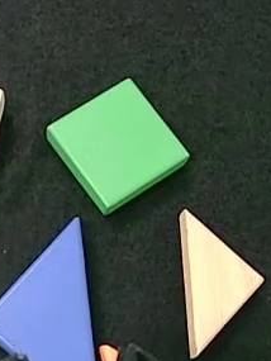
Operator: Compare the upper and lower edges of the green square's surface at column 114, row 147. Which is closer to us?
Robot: lower
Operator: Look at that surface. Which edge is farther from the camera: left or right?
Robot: right
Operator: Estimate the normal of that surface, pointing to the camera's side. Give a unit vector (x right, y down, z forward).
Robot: x=0.16, y=-0.42, z=-0.89
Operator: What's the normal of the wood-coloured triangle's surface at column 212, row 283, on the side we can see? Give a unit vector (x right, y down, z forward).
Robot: x=0.17, y=-0.39, z=-0.90
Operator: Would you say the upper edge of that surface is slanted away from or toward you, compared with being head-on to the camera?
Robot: away
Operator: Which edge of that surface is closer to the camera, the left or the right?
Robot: left
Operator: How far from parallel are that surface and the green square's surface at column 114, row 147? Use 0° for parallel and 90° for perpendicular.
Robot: 1°
